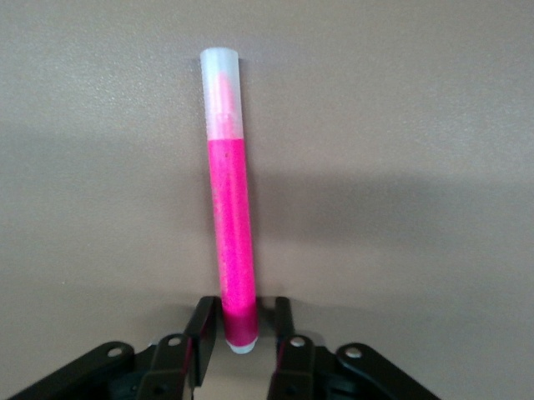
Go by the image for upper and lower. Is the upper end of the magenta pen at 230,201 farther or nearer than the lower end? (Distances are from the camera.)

nearer

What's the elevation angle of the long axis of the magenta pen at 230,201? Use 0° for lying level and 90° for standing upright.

2 degrees

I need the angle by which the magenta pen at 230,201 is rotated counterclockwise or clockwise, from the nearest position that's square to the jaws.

3 degrees counterclockwise

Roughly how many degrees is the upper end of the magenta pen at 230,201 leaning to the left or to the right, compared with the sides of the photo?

5 degrees to the left

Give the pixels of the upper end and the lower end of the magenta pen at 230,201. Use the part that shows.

218,47 and 243,353

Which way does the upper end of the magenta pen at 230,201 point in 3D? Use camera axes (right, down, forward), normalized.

[-0.07, -0.99, -0.12]

